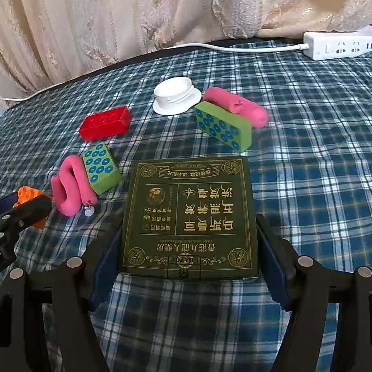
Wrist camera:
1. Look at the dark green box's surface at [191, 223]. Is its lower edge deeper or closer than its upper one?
closer
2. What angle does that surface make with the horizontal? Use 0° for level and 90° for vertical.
11°
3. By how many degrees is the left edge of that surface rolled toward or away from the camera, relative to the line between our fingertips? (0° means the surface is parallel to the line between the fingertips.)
away by 6°
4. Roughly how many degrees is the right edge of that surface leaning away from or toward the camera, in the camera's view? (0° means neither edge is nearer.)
toward by 6°
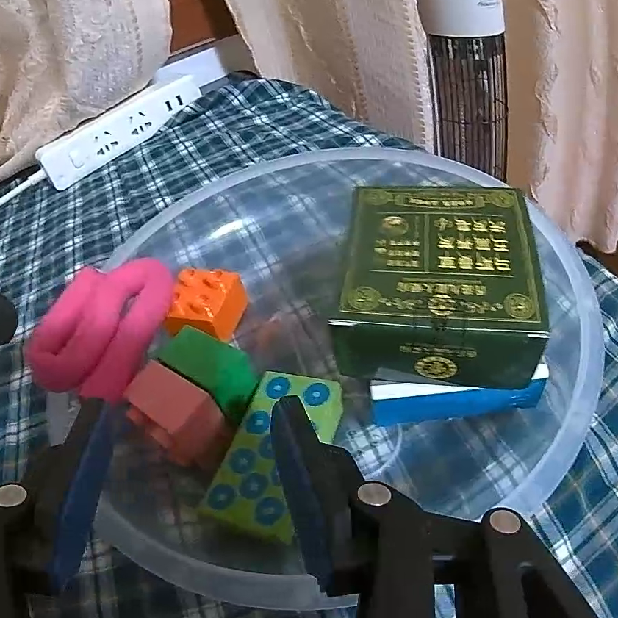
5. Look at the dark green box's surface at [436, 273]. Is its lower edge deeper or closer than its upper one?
closer
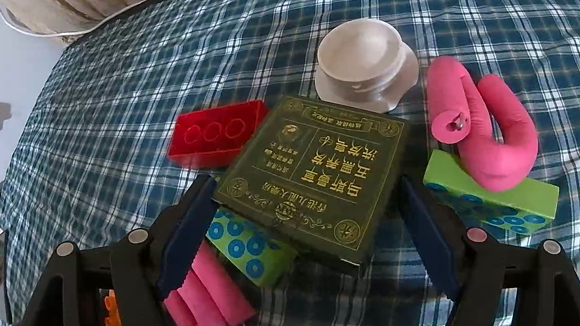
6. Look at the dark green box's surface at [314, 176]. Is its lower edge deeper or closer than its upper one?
closer
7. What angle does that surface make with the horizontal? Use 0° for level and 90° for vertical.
12°
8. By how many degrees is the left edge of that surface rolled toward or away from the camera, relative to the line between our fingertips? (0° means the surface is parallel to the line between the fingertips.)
away by 11°
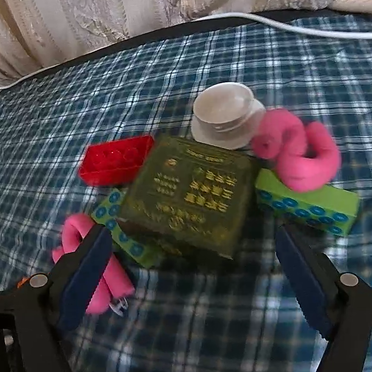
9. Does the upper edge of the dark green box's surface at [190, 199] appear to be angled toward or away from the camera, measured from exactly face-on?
away
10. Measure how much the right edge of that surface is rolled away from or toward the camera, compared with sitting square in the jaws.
toward by 1°
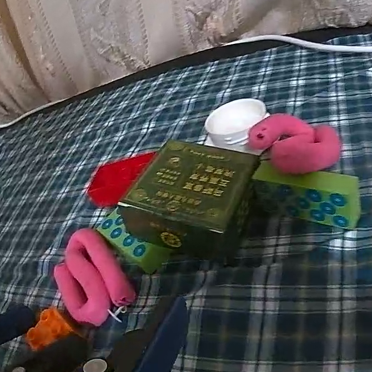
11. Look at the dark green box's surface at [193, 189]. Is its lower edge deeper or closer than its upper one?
closer
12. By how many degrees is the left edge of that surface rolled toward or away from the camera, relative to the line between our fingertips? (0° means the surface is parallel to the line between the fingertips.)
toward by 4°
